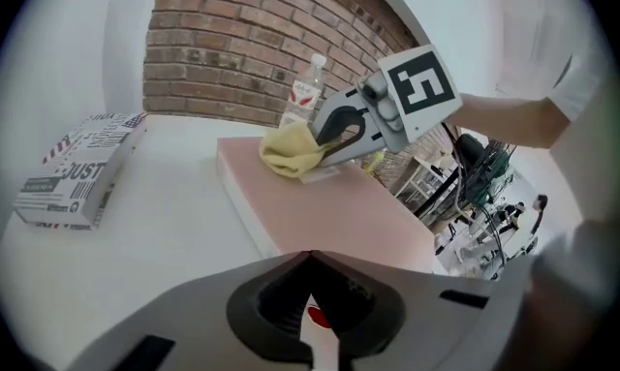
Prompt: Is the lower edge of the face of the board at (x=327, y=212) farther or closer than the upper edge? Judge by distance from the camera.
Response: Closer.

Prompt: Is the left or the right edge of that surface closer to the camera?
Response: Left.

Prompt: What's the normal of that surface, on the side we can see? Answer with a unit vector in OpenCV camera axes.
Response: x=0.37, y=-0.70, z=-0.61

